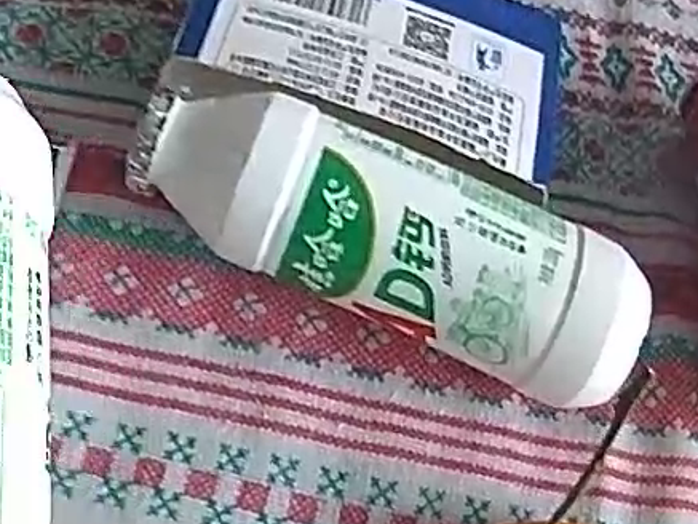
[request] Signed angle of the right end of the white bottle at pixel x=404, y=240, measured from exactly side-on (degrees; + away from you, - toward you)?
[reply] 6
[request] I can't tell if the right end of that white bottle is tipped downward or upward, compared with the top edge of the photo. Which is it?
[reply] Downward.
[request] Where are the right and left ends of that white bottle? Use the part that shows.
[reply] x=639, y=353 and x=159, y=139
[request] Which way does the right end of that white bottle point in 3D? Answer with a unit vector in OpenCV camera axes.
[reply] x=0.92, y=0.38, z=0.06
